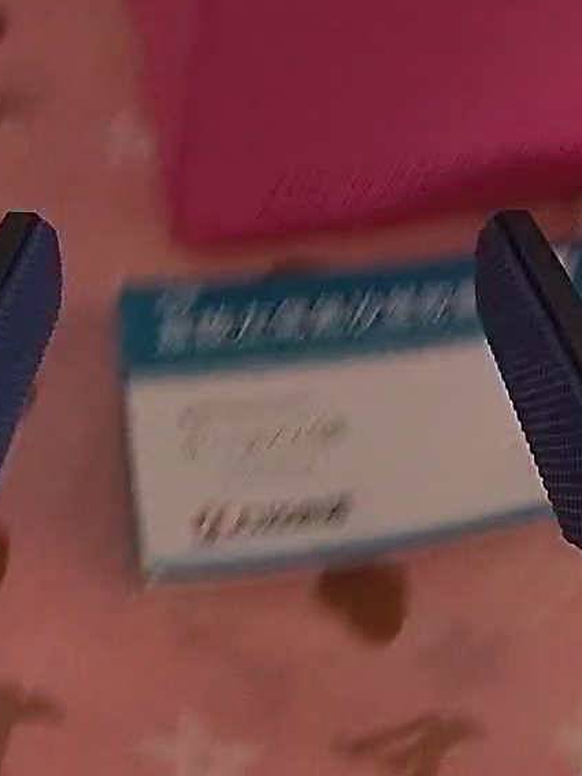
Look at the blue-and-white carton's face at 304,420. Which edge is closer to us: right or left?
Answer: Left.
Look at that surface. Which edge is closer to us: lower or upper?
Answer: Lower.
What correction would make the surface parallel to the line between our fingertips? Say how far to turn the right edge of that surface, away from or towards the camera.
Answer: Turn it towards the camera by 6°.
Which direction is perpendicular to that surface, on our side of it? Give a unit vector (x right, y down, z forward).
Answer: [0.15, -0.36, -0.92]
